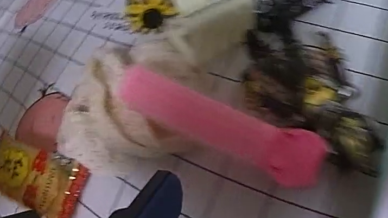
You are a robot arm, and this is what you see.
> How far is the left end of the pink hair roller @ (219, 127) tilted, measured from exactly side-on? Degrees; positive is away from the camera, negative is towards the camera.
16
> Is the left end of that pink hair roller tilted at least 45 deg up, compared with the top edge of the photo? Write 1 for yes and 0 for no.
0
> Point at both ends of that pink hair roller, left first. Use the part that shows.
(122, 77) and (320, 171)
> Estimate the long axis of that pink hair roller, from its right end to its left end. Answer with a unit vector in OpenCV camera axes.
(-0.85, -0.40, 0.33)
